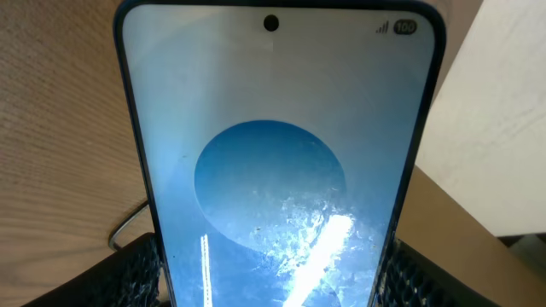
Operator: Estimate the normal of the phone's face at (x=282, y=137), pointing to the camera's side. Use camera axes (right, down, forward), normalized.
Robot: (-0.05, 0.42, -0.91)
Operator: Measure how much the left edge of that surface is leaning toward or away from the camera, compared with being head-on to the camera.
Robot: away from the camera by 1 deg
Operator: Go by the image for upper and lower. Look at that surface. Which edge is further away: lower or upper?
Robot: the lower edge
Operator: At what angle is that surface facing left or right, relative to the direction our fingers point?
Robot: left by 2 deg
